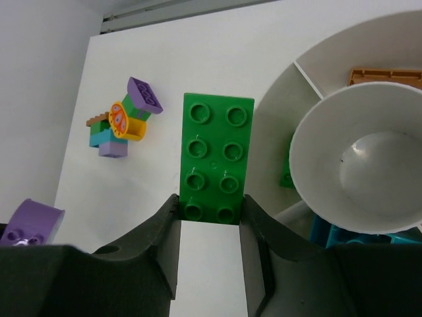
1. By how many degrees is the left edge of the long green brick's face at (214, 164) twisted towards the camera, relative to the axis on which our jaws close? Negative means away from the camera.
-5
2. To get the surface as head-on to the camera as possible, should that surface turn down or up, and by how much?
turn it up by 13°
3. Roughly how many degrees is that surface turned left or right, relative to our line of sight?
left by 5°
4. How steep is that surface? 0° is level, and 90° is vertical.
39°
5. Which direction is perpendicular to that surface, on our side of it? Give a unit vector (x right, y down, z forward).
[-0.09, 0.21, -0.97]
